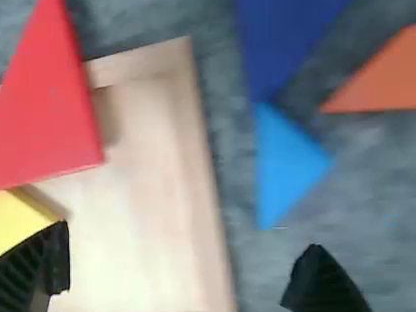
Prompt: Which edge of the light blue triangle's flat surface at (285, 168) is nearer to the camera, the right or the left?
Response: The left edge.

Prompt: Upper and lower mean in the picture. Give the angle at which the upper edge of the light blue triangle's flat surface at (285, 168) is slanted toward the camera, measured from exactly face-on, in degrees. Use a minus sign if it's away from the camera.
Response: 23

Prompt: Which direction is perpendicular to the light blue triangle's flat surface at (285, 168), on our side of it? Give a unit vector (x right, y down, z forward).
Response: x=0.09, y=0.36, z=-0.93

